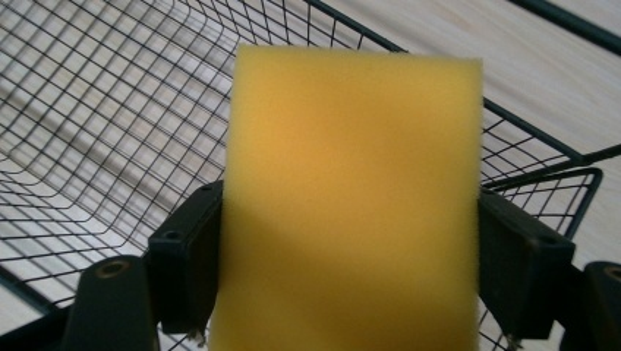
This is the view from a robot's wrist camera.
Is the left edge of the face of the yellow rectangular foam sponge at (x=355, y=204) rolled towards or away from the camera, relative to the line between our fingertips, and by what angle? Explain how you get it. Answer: Normal (right, down, forward): [0.01, -0.06, -1.00]
Line between the fingertips: [1.00, 0.01, 0.01]
Result: 0 degrees
